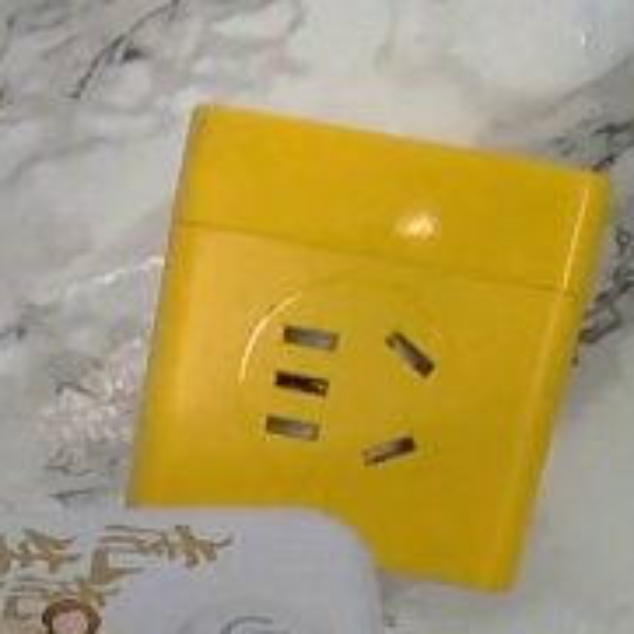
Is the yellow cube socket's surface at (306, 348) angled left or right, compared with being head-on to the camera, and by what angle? 3 degrees left
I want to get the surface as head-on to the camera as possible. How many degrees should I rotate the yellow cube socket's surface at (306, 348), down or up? turn it 2 degrees up
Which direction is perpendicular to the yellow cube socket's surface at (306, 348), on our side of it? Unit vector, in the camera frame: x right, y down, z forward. (-0.04, 0.01, -1.00)
